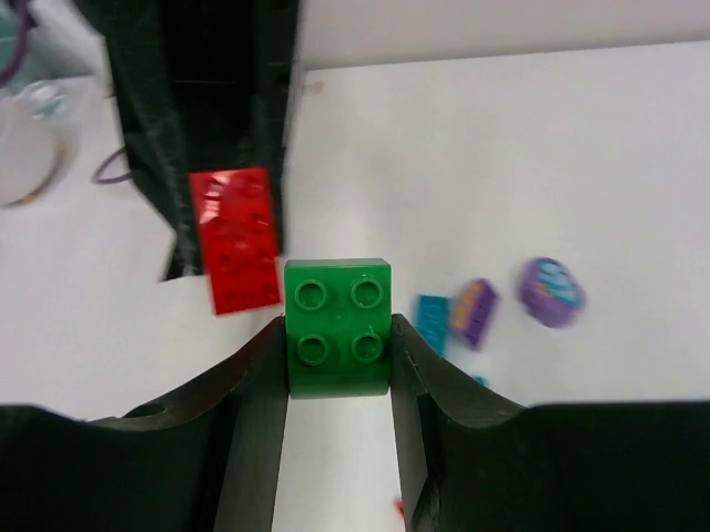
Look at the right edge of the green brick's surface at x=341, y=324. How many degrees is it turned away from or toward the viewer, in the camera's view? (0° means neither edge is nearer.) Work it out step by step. Normal (right, down, forward): x=0.06, y=0.10, z=-0.99
Result: 1° away from the viewer
